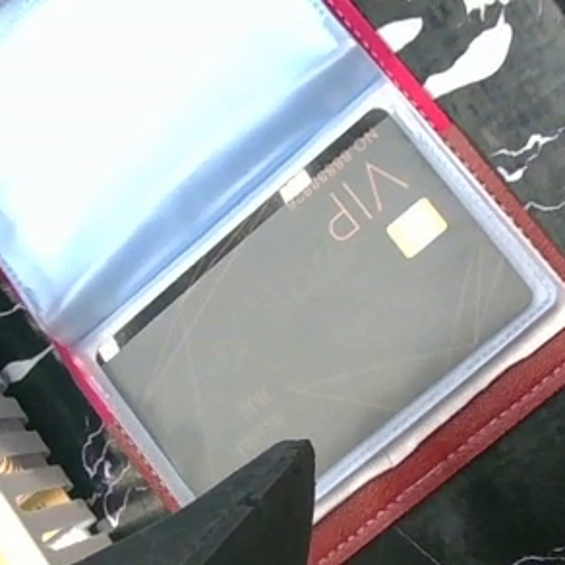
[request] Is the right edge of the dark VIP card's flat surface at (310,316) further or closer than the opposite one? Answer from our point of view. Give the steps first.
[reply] Normal (right, down, forward): x=-0.35, y=-0.07, z=-0.93
Result: Closer
